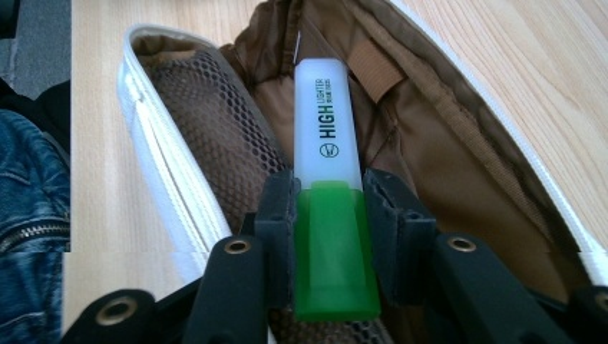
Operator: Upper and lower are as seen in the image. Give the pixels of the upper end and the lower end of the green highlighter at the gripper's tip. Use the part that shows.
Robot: (320, 58) and (338, 320)
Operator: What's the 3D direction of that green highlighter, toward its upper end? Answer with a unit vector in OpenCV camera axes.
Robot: (-0.02, -0.84, 0.54)
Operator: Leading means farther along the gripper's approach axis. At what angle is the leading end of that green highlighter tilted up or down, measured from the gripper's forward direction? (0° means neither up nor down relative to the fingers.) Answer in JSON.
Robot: {"direction": "up", "degrees": 39}
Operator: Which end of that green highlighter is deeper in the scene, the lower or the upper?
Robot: The upper end.
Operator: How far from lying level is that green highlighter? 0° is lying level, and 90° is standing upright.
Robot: 12 deg.
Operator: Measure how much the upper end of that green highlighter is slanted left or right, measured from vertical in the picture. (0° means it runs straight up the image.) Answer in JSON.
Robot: {"direction": "left", "degrees": 4}
